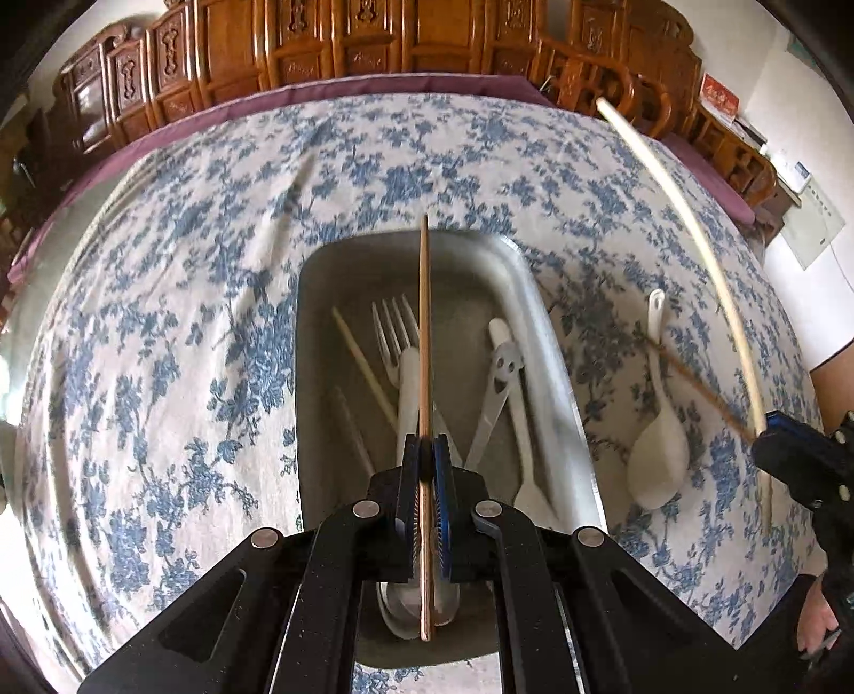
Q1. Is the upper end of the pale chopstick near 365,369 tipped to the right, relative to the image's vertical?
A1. no

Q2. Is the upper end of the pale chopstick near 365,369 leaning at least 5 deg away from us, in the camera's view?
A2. yes

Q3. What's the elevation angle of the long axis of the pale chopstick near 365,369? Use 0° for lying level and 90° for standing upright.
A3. 2 deg

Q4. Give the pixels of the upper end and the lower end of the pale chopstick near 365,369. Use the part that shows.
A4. 332,307 and 399,430

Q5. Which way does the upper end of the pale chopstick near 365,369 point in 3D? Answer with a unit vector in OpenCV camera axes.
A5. [-0.51, -0.79, 0.33]

